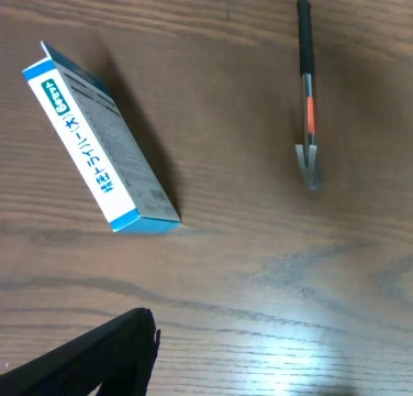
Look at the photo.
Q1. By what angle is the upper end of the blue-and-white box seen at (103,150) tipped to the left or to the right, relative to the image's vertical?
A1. 32 degrees left

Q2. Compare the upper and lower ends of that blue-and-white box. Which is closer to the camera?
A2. lower

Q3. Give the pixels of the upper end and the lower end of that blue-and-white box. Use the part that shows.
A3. (35,43) and (158,236)

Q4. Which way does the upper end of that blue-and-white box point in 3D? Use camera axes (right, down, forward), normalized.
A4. (-0.50, -0.85, 0.16)

